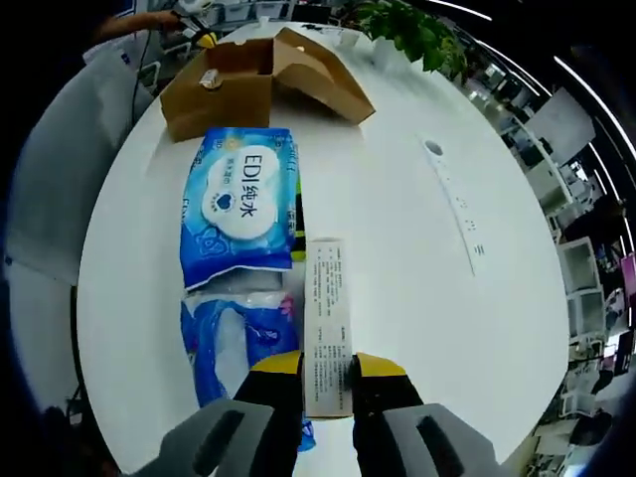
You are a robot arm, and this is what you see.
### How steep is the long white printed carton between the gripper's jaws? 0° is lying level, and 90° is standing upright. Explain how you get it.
Ends: upper (x=324, y=238); lower (x=327, y=419)
Axis, lower to upper (right, down, forward): x=0.00, y=-0.84, z=0.55
Up: x=0.17, y=-0.40, z=-0.90
Result: 9°

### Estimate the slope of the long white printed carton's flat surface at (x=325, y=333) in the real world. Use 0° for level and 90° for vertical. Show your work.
Normal (right, down, forward): x=0.03, y=-0.54, z=-0.84
Up: x=0.17, y=-0.40, z=-0.90
Result: 12°

